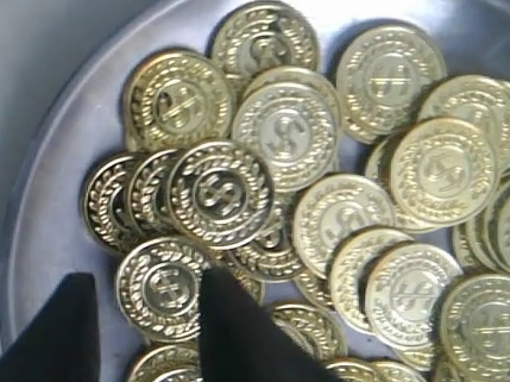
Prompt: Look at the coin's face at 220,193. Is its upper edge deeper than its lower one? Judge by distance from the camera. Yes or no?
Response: No

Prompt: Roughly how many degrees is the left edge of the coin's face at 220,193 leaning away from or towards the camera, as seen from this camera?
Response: 9 degrees towards

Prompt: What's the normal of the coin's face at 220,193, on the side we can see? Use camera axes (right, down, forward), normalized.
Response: (0.21, 0.19, -0.96)

